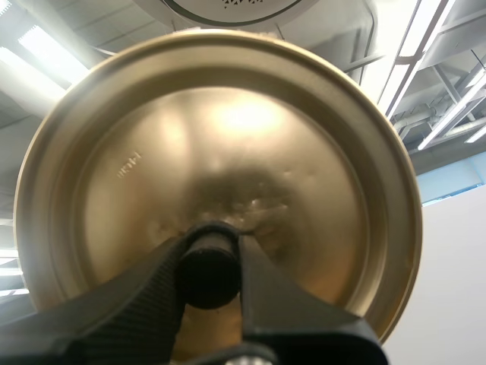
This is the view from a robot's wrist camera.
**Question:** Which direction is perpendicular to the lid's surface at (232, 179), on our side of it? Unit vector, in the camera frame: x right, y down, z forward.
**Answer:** [-0.04, 0.14, -0.99]

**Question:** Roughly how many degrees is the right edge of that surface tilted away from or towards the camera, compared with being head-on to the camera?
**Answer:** Towards the camera by 4°

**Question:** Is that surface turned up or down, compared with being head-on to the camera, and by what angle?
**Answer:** Down by 7°

